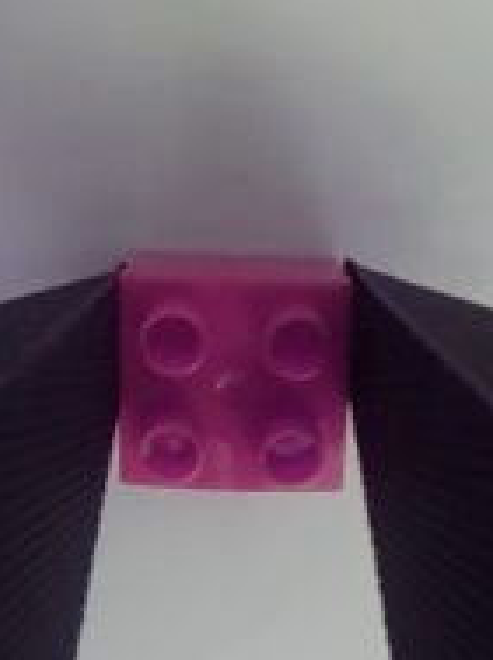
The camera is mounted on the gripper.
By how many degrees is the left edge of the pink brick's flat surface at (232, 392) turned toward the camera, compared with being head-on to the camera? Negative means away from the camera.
-2
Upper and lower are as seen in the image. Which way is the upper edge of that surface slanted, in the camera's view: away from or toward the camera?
toward the camera
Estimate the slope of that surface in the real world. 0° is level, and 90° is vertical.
3 deg
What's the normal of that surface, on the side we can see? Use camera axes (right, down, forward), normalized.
(-0.01, 0.31, -0.95)
